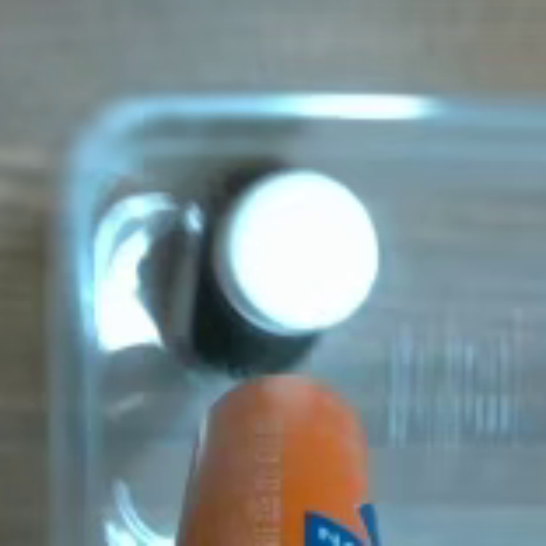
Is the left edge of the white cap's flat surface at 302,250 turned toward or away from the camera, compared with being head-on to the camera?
Toward.
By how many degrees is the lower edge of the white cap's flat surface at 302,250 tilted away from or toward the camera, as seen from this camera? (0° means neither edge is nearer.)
0°.
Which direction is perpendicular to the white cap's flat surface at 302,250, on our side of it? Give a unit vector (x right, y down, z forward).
x=0.16, y=0.02, z=-0.99
